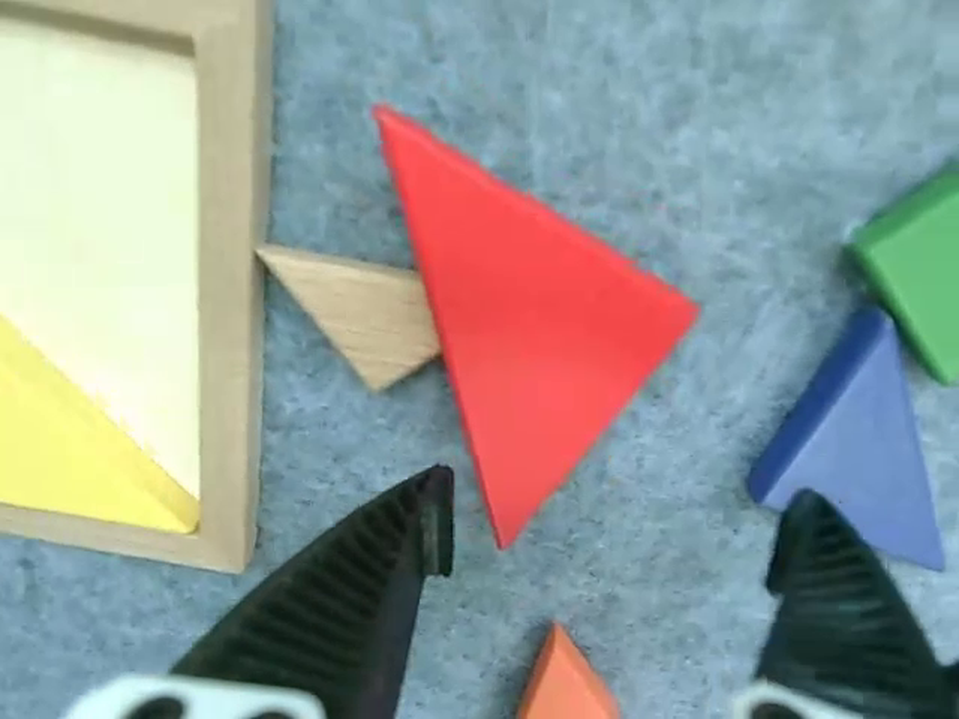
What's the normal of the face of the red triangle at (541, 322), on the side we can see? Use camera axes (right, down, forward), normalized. [0.09, 0.43, -0.90]
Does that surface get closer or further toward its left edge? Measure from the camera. Closer.
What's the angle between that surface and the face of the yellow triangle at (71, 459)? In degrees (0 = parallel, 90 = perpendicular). 8°.
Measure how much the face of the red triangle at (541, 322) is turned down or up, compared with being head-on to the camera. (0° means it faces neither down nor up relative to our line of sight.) Down by 23°.
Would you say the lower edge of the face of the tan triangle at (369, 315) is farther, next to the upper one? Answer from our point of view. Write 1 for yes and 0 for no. 1
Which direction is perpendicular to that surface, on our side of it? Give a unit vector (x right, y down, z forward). [-0.03, 0.43, -0.90]
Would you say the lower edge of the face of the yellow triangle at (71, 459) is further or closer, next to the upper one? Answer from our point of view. Further.
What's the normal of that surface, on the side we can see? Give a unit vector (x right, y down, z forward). [-0.05, 0.44, -0.90]
